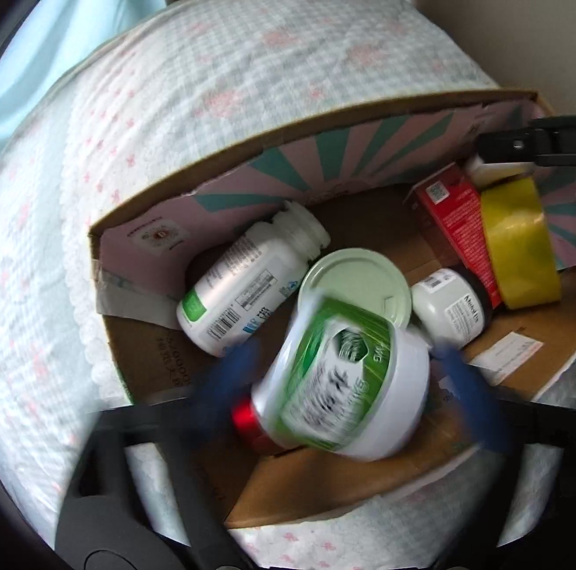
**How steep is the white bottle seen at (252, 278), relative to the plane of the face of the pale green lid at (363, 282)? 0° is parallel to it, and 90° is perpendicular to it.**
2°

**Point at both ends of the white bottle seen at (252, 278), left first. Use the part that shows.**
(191, 340) and (317, 219)

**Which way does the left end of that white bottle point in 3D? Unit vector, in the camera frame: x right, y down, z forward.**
[-0.73, 0.69, -0.02]

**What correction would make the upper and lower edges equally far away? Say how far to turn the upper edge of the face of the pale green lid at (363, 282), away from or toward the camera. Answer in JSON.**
{"turn": "toward", "degrees": 4}

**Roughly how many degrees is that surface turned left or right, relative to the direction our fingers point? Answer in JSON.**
{"direction": "right", "degrees": 6}

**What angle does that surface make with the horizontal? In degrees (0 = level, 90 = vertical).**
1°

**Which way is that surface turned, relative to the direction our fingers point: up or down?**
up

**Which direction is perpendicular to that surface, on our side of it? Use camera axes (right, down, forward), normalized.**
[-0.09, -0.06, -0.99]

